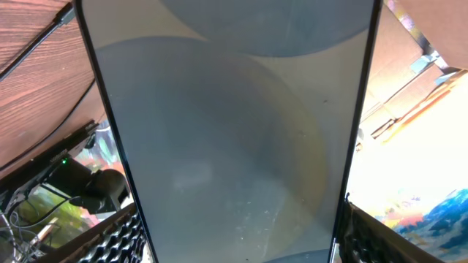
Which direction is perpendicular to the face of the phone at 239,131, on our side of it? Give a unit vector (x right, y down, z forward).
[-0.01, 0.42, -0.91]
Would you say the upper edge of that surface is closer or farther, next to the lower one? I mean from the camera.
closer
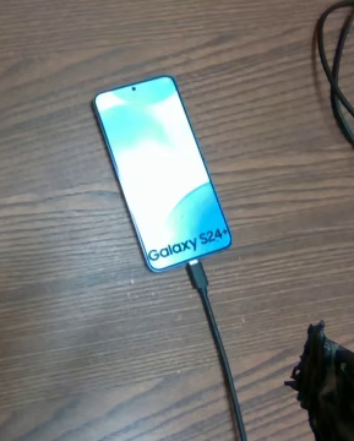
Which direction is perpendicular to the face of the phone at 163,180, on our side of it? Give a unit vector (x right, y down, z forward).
[0.29, -0.13, -0.95]
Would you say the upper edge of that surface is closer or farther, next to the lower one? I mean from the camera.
farther
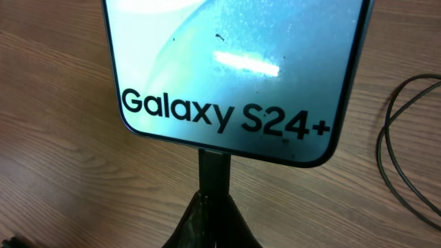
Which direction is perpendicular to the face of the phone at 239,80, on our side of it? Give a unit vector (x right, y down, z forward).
[-0.24, 0.37, -0.90]
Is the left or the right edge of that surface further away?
the left edge
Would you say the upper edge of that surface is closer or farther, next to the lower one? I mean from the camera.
closer
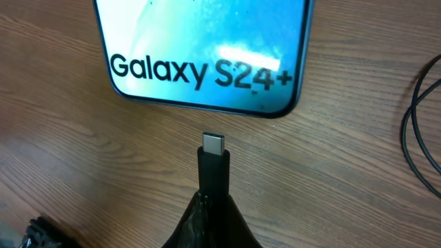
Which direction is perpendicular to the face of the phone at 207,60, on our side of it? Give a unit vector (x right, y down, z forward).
[-0.35, 0.38, -0.85]
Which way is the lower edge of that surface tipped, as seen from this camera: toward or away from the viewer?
away from the viewer
